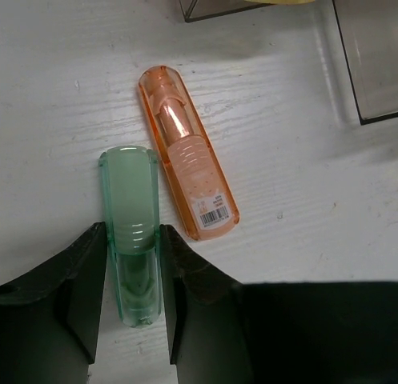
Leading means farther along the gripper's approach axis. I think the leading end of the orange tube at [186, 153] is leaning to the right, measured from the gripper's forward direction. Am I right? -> no
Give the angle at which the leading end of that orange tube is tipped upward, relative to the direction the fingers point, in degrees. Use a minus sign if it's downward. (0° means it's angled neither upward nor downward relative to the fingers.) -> 40
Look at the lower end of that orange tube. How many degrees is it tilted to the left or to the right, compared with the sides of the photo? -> right by 21 degrees
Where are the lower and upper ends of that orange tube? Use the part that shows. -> [218, 236] and [153, 67]
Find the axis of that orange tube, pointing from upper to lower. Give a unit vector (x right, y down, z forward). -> [0.35, 0.93, 0.06]
